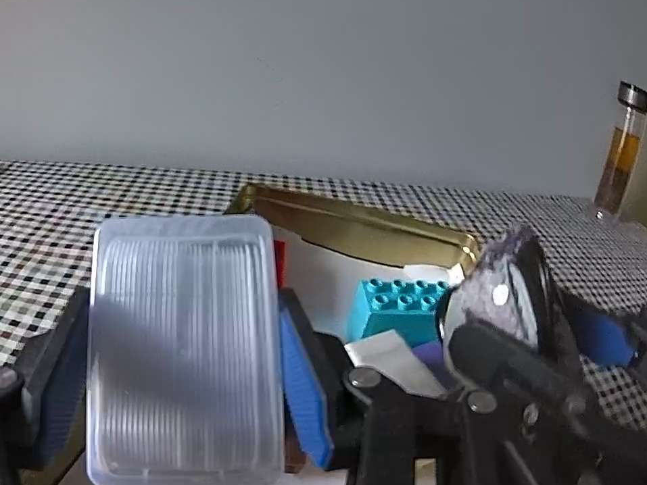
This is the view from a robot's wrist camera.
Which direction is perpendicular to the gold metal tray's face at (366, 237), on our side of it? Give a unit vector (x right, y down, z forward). [-0.14, 0.44, -0.89]
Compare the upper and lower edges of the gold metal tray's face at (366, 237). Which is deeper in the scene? lower
